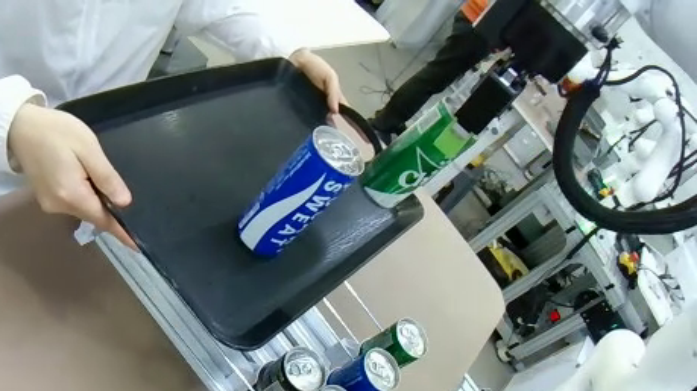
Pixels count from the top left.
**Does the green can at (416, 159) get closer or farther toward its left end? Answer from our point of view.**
farther

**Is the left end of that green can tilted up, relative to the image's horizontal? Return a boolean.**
false

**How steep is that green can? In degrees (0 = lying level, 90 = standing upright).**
82 degrees

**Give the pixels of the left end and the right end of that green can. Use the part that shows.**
(369, 193) and (464, 125)

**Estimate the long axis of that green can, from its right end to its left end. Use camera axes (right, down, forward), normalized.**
x=-0.60, y=0.46, z=0.65

